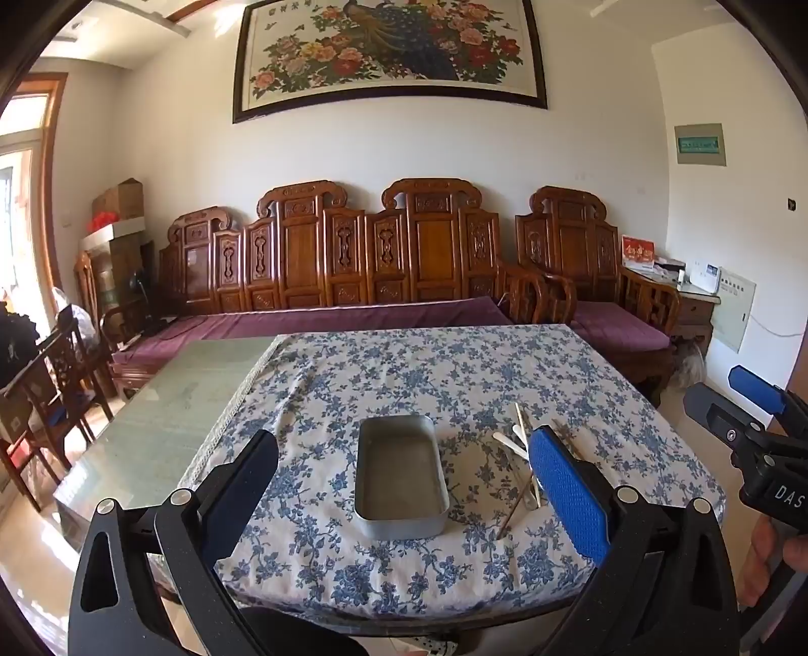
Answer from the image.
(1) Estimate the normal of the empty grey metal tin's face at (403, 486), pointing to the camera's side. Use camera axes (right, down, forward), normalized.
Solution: (-0.04, -0.91, -0.41)
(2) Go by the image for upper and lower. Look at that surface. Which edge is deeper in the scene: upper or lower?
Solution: the upper edge
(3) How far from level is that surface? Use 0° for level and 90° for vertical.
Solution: 1°
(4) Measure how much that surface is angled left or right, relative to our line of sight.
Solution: 3° left
